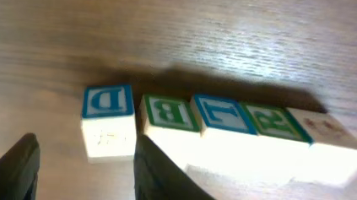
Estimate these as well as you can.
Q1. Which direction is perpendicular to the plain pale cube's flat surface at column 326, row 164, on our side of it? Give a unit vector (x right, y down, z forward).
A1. [0.24, 0.63, -0.74]

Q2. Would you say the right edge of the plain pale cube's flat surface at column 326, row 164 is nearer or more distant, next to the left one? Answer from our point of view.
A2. more distant

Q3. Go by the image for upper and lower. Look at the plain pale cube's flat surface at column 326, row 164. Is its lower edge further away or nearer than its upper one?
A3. further away

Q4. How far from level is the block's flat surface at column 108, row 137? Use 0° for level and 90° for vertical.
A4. 2°

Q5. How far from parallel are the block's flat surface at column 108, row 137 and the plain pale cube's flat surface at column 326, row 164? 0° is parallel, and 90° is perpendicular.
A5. 2°

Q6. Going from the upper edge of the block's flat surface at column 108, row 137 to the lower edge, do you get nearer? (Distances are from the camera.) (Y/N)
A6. N

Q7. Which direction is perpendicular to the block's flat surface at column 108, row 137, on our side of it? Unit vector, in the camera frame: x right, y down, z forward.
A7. [0.24, 0.60, -0.76]

